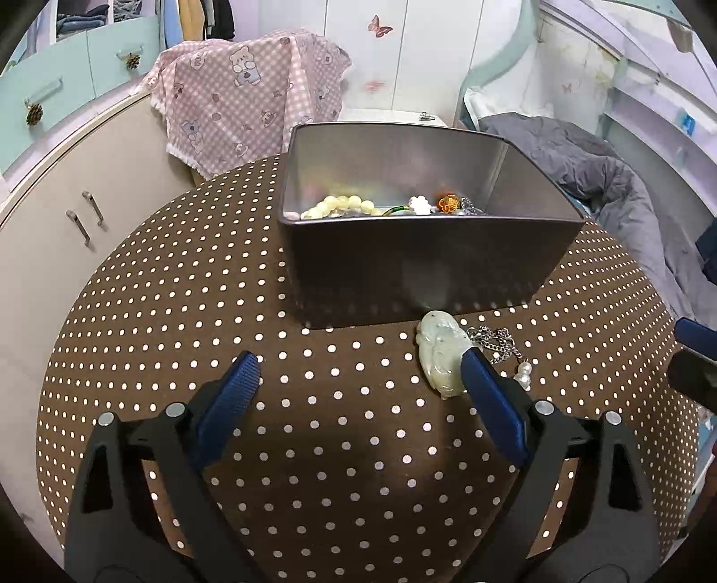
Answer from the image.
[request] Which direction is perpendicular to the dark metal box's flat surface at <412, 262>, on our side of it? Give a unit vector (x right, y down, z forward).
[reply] x=0.13, y=0.80, z=-0.58
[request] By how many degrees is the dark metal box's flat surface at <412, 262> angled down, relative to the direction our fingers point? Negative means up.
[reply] 36
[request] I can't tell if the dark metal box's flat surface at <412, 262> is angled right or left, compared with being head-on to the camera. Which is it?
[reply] Right.
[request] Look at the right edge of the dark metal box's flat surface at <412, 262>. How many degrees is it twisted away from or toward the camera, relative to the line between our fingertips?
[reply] 7 deg away.
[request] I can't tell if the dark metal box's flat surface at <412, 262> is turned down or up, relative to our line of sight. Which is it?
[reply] Down.
